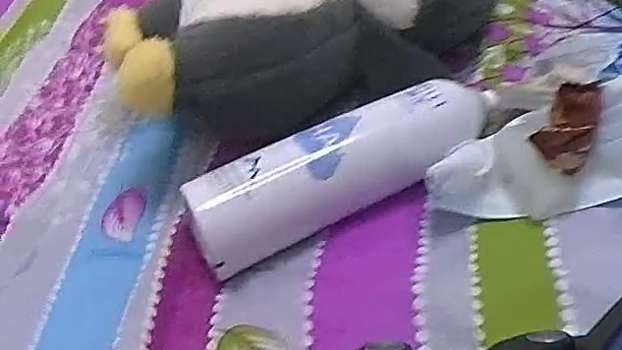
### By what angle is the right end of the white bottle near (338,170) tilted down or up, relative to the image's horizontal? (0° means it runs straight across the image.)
up by 27°

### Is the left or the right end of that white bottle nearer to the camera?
the left end

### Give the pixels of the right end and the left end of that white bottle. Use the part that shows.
(484,98) and (197,245)

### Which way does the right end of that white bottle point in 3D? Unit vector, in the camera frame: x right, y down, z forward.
(0.87, -0.41, 0.27)

